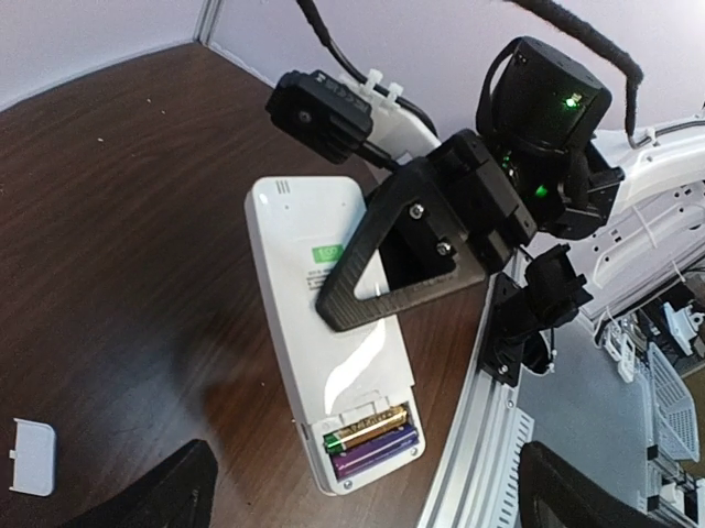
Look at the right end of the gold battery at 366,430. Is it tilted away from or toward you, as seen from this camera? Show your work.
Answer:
Ends: right 407,411; left 325,447
Axis, left to right (right, down, forward): (0.83, -0.14, 0.54)
Result: Away
